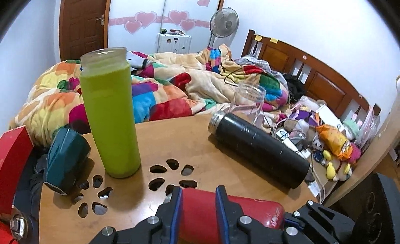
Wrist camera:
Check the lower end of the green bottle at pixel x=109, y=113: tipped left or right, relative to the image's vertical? right
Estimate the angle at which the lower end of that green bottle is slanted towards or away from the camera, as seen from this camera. away by 35°
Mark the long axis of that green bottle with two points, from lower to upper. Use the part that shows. x=125, y=177 and x=104, y=48
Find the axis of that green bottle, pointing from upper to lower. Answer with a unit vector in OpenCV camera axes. x=-0.18, y=0.83, z=0.53
